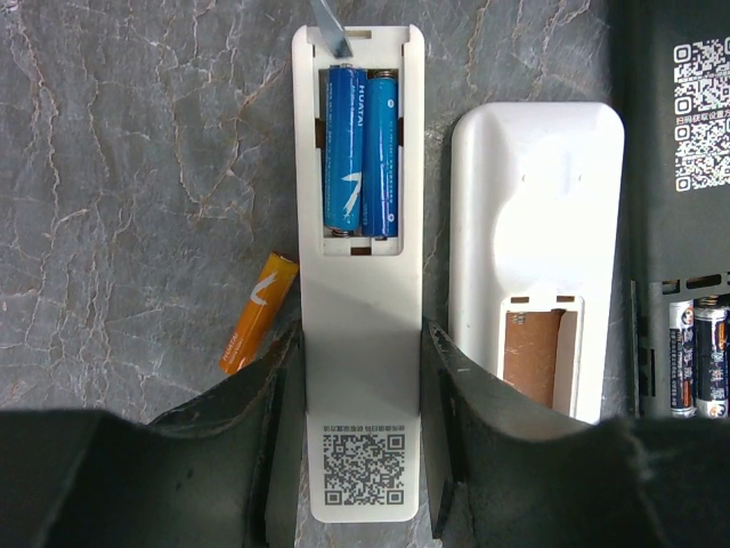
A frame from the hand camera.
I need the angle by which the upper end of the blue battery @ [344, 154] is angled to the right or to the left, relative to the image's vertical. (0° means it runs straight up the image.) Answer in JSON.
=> {"direction": "right", "degrees": 2}
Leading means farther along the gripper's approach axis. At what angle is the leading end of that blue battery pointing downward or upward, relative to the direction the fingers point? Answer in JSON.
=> {"direction": "up", "degrees": 50}
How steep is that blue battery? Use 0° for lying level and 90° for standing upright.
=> 2°
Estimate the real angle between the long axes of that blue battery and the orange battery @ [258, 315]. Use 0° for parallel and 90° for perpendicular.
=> 27°
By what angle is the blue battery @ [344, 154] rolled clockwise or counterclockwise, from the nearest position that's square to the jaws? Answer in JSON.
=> {"direction": "CW", "degrees": 4}
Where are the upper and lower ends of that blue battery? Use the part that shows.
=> [347, 65] and [341, 235]
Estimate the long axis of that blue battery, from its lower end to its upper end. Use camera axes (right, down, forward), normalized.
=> [0.04, -0.99, -0.16]
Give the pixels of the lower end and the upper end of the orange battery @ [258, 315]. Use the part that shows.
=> [228, 374] and [287, 258]
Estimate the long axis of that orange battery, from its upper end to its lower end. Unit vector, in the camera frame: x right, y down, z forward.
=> [-0.48, 0.85, 0.22]
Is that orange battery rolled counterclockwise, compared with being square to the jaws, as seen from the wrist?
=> no
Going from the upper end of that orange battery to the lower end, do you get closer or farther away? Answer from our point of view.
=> farther away
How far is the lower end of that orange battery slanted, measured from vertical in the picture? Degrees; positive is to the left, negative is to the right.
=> 27
